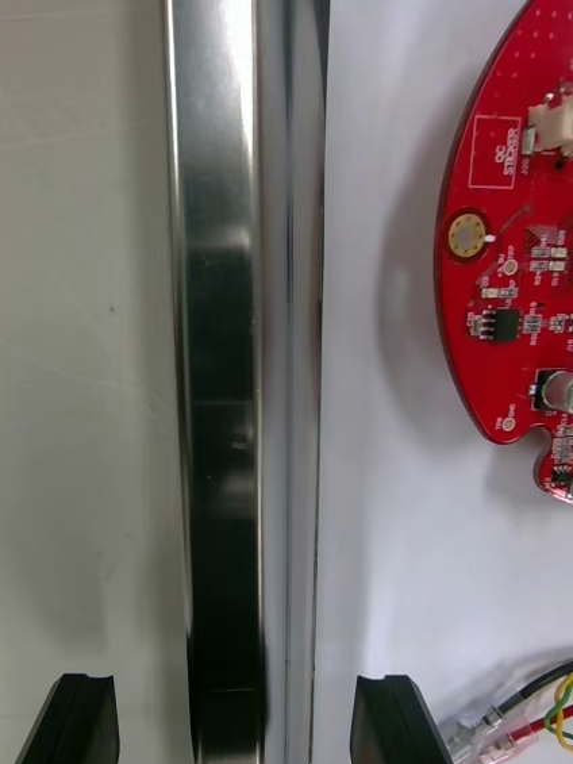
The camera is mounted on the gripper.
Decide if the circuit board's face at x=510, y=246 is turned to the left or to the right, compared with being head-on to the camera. Right.
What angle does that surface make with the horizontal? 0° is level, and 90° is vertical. 10°.
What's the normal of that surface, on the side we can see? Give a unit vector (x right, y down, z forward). (0.25, 0.17, -0.95)
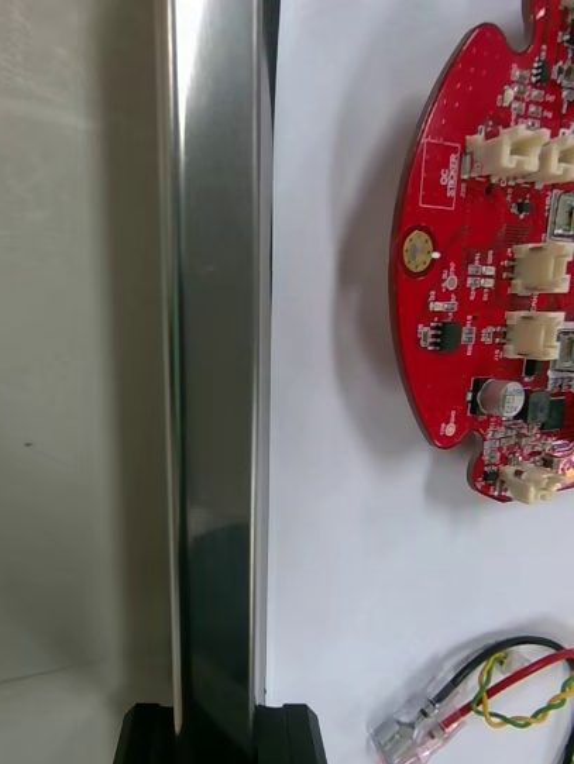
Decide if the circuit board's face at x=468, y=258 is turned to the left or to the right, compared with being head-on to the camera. Right.
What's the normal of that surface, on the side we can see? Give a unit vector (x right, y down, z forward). (0.40, 0.12, -0.91)
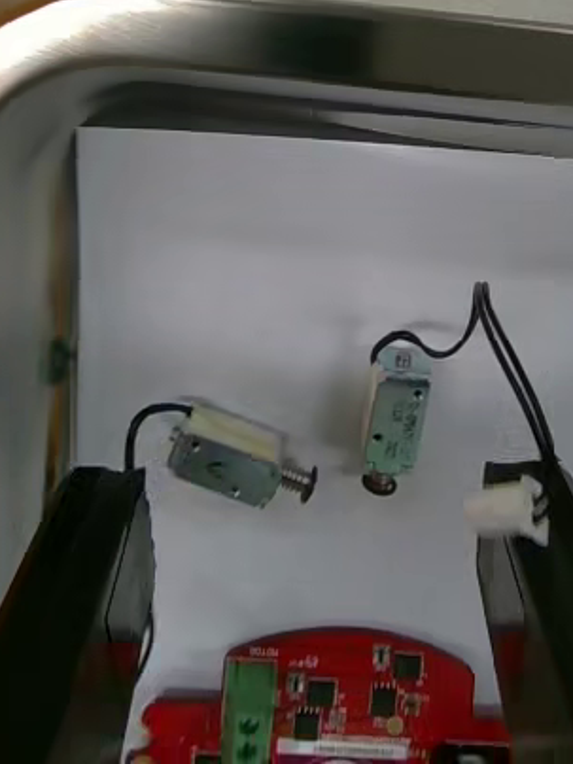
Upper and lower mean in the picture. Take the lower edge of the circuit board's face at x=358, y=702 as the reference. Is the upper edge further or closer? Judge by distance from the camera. Closer.
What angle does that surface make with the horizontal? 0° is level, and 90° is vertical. 9°.
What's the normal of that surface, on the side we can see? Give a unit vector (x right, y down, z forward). (-0.01, 0.30, -0.95)
